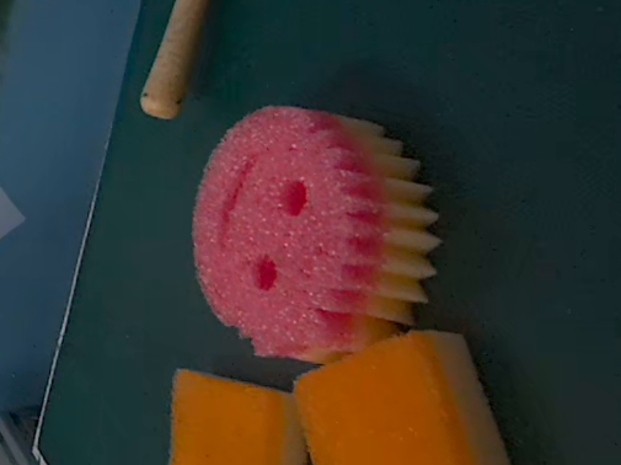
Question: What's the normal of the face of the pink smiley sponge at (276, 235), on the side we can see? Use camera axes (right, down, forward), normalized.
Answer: x=-0.76, y=-0.06, z=-0.64

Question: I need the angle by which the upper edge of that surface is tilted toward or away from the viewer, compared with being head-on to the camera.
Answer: 6° away

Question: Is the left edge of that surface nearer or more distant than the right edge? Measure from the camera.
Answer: more distant

